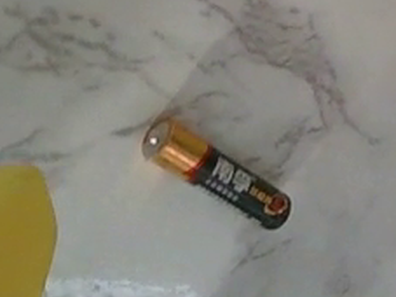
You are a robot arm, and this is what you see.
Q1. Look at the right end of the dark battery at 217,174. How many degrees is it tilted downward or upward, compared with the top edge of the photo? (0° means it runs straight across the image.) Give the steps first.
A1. Ends: right 288,217; left 146,130
Result: 31° downward.

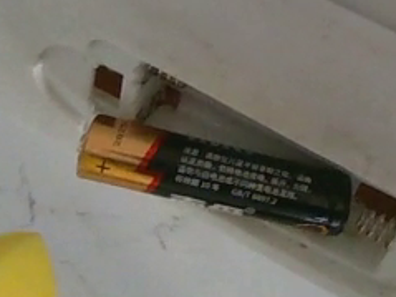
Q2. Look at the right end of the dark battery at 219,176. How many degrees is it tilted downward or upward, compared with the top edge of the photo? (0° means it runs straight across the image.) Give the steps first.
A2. Ends: right 350,209; left 82,142
Result: 14° downward.

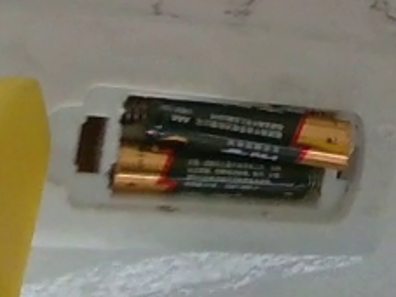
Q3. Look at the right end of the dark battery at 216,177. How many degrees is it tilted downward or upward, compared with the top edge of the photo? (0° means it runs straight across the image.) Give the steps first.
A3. Ends: right 321,186; left 111,168
Result: 5° downward.

